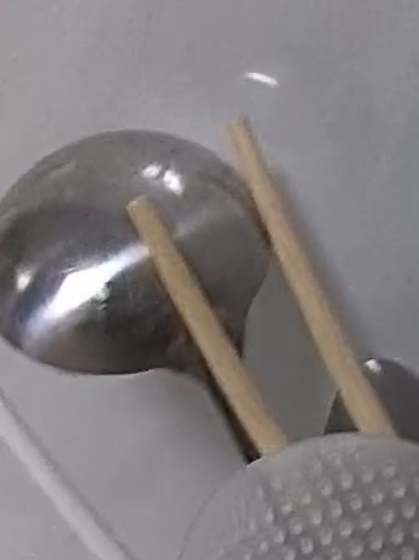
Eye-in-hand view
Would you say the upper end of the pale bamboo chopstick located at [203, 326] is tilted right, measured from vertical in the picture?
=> no
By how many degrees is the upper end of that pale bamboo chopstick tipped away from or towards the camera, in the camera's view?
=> towards the camera by 4 degrees
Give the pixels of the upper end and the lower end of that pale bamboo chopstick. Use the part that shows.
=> [137, 197] and [276, 452]
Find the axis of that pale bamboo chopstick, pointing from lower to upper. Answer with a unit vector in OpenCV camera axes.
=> (-0.50, -0.87, -0.03)
